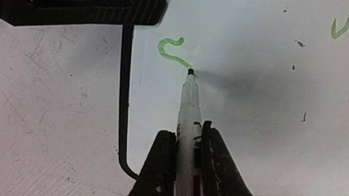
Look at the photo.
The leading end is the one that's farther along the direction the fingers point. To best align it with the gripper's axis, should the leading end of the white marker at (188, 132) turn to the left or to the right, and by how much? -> Turn it 2 deg to the left.
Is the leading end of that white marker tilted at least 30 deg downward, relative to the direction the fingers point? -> No.
